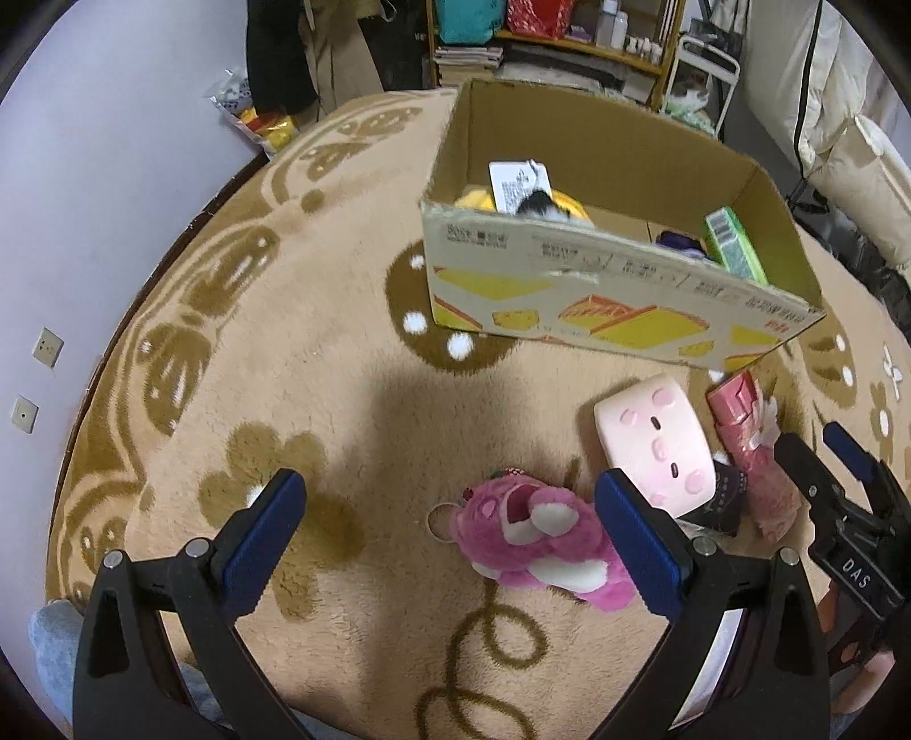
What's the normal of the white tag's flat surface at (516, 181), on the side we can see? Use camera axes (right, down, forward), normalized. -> [0.20, 0.15, -0.97]
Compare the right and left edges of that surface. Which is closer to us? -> Left
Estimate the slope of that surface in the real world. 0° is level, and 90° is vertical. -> 33°
